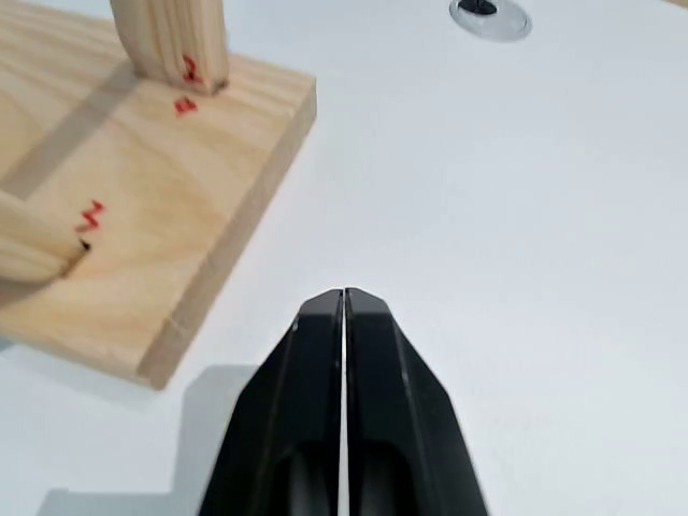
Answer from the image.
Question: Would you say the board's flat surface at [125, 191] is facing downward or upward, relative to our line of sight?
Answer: up

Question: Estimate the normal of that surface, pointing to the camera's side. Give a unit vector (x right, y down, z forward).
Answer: x=0.08, y=-0.49, z=-0.87

